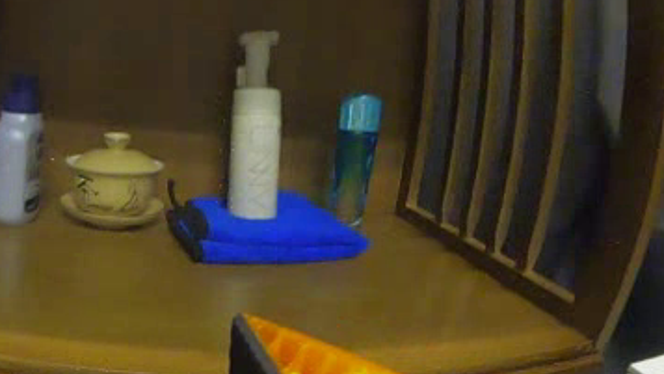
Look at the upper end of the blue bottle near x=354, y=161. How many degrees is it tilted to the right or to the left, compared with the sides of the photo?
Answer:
to the right by 9°
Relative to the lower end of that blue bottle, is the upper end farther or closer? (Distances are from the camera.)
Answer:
closer
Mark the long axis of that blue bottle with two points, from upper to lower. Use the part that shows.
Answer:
x=362, y=93 and x=342, y=228
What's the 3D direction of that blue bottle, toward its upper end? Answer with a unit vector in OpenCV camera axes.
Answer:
x=0.12, y=-0.93, z=-0.36
